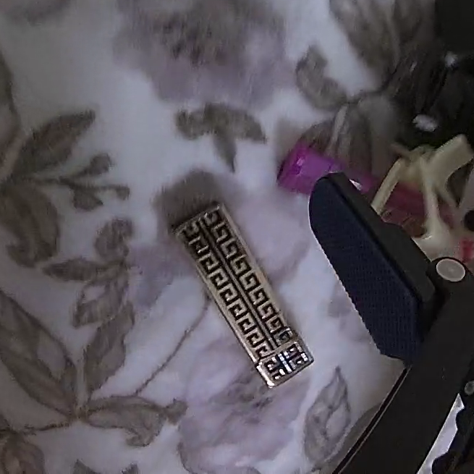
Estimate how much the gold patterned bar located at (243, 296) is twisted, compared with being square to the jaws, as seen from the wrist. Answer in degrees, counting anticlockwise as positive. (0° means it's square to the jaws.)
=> 32
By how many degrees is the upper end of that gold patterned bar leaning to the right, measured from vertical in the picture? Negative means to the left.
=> -29
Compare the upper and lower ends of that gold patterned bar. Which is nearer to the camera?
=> upper
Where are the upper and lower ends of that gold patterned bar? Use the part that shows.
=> (196, 213) and (290, 378)
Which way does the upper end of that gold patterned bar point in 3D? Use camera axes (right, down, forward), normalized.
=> x=-0.46, y=-0.84, z=-0.30
